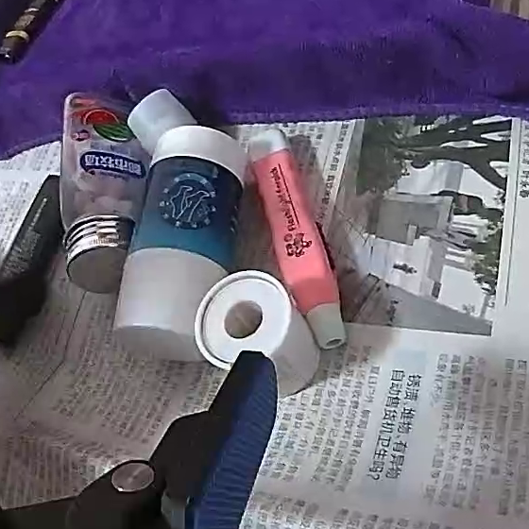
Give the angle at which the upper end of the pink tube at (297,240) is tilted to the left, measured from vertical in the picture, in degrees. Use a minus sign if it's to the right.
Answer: 19
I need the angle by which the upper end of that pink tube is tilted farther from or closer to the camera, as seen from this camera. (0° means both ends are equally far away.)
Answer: 31 deg farther
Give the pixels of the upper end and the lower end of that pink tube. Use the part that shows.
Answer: (261,131) and (336,347)
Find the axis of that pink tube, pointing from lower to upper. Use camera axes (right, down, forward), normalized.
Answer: [-0.26, -0.84, 0.48]
